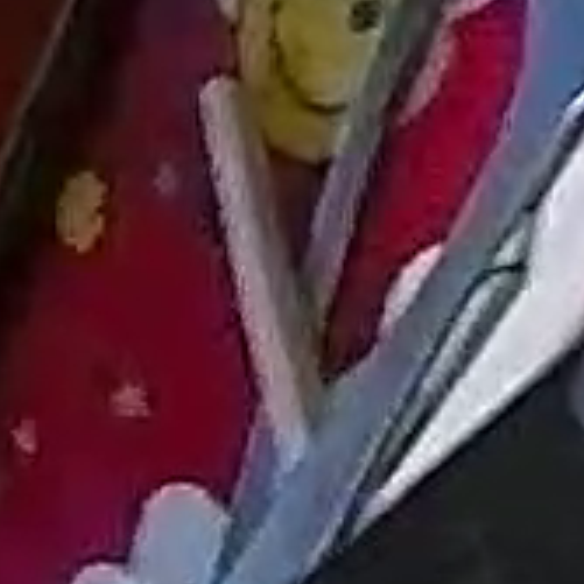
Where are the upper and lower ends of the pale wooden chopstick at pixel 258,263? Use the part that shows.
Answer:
217,71 and 309,453
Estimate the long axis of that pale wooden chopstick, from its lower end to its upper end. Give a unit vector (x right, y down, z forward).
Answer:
[-0.18, -0.92, 0.36]
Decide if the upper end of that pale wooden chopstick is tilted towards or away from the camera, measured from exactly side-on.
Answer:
Away from the camera
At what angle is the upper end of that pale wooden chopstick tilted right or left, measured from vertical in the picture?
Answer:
Left by 14°
